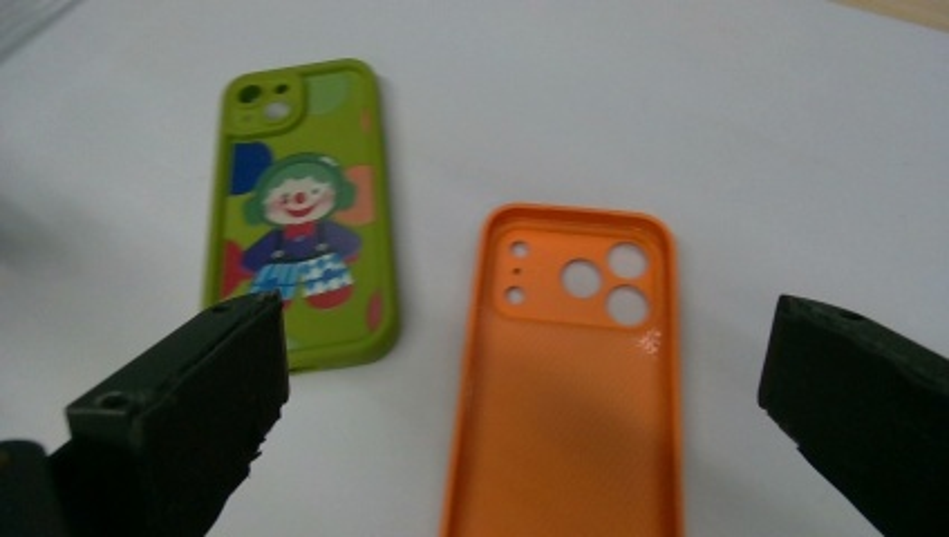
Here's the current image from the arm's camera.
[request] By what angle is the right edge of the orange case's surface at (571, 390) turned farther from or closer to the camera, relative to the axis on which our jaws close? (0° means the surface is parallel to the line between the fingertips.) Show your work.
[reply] Normal (right, down, forward): x=-0.08, y=-0.42, z=-0.90
Line between the fingertips: x=1.00, y=0.01, z=0.01
Result: closer to the camera by 5 deg
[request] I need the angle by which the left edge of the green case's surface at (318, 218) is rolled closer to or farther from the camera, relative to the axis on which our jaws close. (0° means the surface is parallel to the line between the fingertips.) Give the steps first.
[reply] Normal (right, down, forward): x=-0.07, y=-0.43, z=-0.90
Line between the fingertips: x=1.00, y=0.01, z=0.01
Result: farther from the camera by 4 deg
